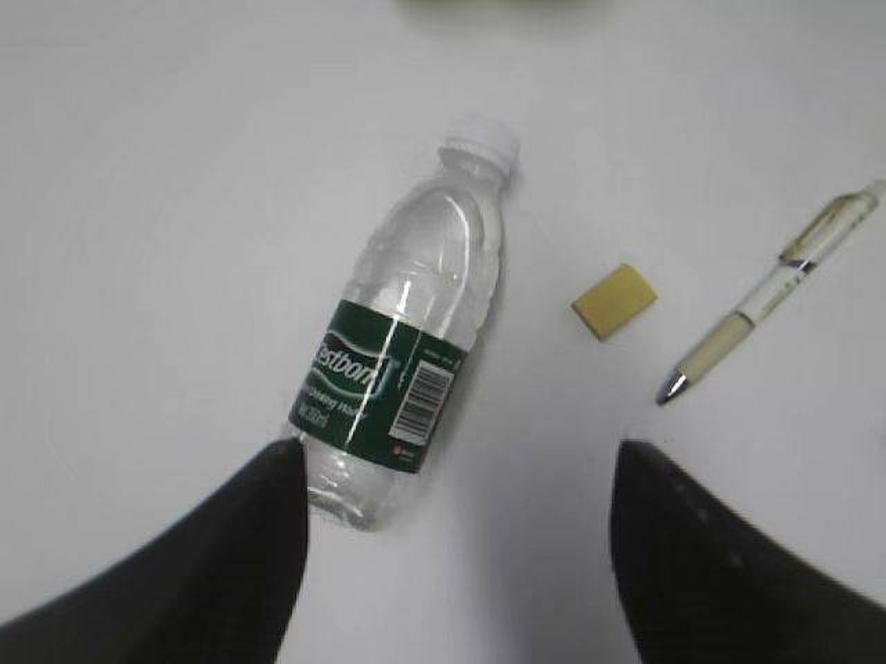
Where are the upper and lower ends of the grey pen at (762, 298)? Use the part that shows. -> (879, 177) and (659, 404)
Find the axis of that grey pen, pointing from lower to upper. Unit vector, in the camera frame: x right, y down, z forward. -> x=0.71, y=-0.70, z=0.06
